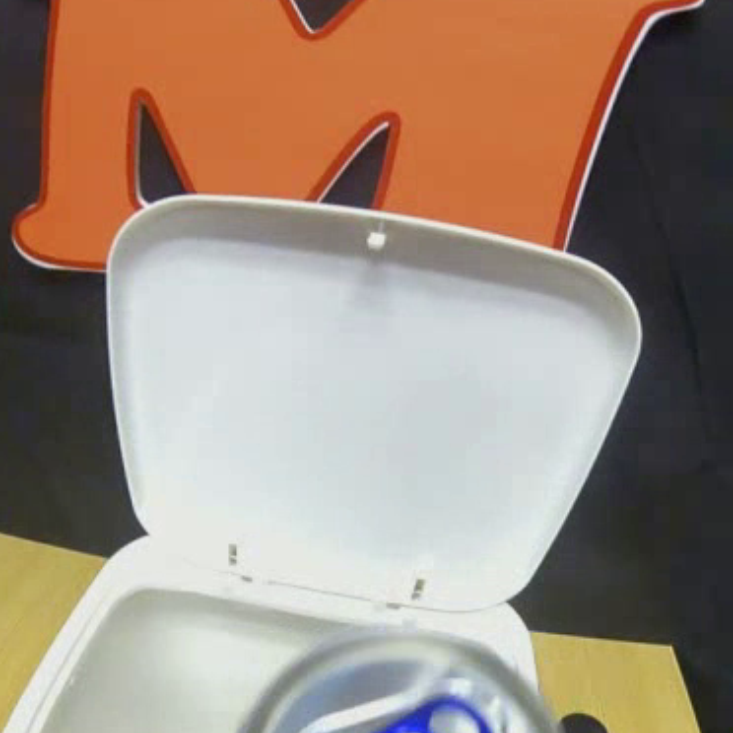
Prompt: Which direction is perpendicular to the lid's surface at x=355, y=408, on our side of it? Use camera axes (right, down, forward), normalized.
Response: [-0.15, 0.48, -0.86]

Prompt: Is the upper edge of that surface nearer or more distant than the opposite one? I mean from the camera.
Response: Nearer

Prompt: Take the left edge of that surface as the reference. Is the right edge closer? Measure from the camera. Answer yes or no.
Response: Yes

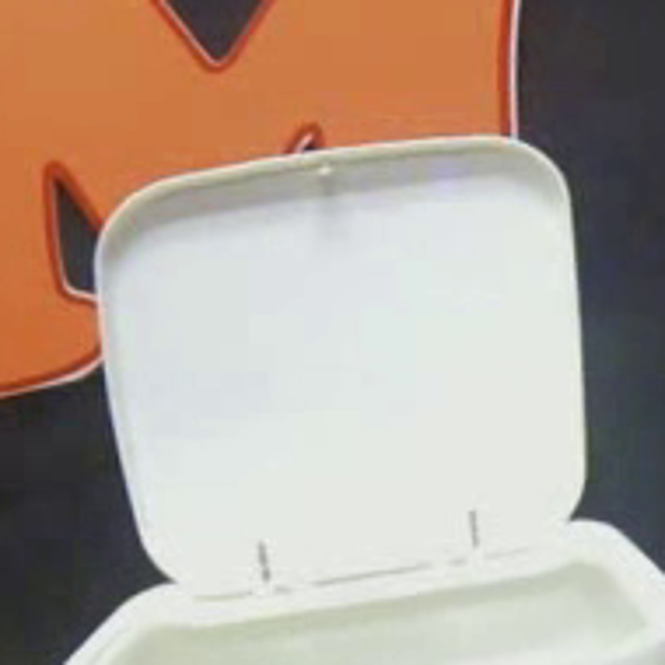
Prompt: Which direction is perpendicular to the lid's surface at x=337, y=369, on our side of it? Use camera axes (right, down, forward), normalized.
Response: [-0.06, 0.04, -1.00]

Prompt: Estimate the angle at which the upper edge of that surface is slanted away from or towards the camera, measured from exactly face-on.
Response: 4° towards

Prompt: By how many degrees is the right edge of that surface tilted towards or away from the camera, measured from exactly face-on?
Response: 3° towards

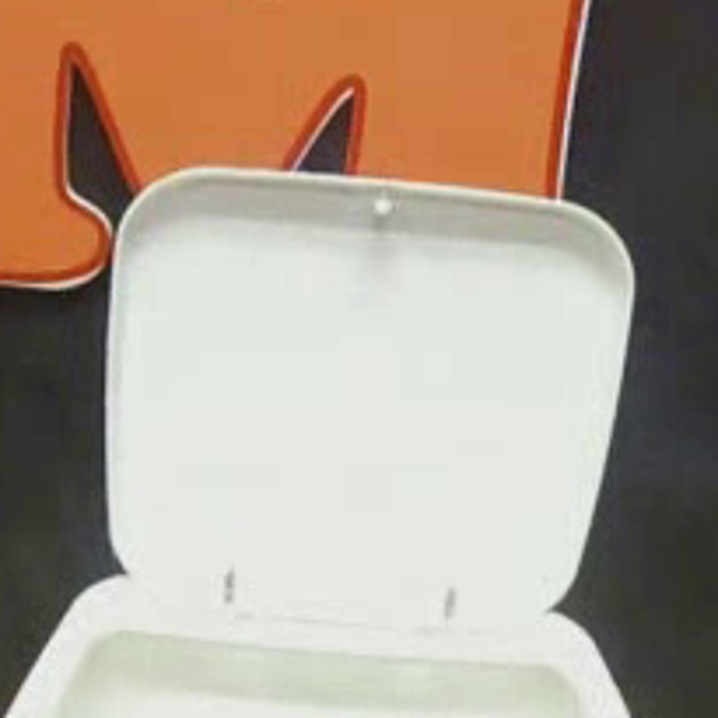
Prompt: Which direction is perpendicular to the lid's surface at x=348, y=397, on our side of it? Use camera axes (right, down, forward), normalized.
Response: [-0.03, 0.26, -0.96]

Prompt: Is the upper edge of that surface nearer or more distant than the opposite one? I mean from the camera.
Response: Nearer

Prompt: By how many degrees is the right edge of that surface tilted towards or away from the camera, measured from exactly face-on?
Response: 2° towards

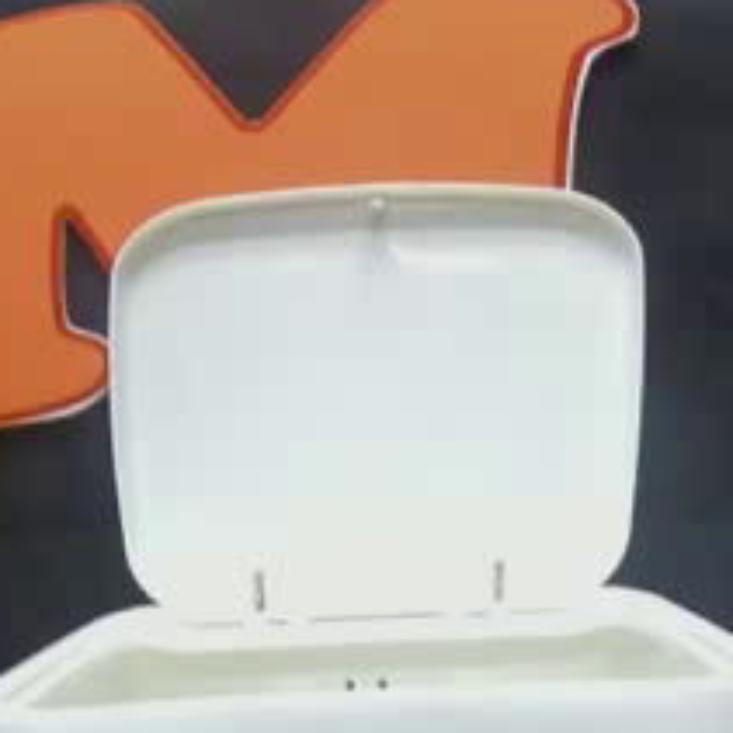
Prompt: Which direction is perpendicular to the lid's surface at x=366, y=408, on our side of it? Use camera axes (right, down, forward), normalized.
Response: [-0.03, -0.06, -1.00]

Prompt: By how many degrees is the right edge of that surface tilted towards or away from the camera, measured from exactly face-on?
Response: 2° towards

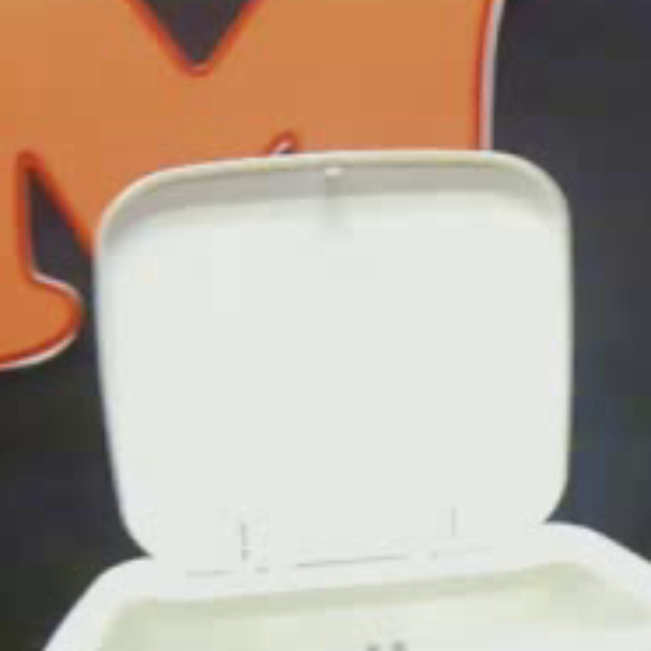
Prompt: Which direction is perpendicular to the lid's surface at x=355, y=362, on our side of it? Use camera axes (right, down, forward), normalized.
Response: [0.04, 0.01, -1.00]

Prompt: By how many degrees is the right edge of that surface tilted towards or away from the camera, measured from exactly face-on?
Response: 4° away

